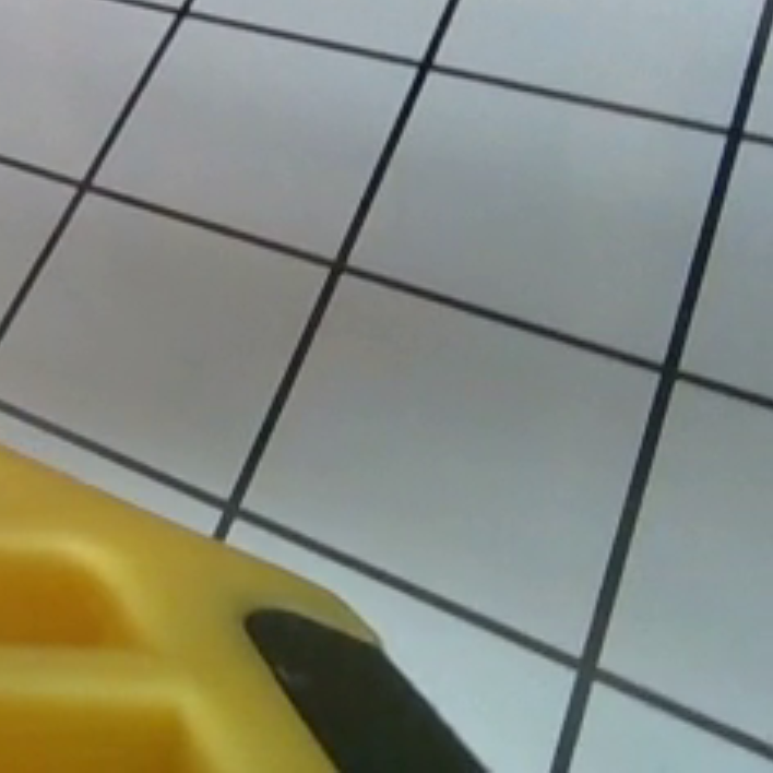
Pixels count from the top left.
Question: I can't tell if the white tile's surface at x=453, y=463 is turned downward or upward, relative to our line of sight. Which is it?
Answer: upward

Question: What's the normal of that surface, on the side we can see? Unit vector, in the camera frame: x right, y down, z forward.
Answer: [0.02, -0.48, -0.88]

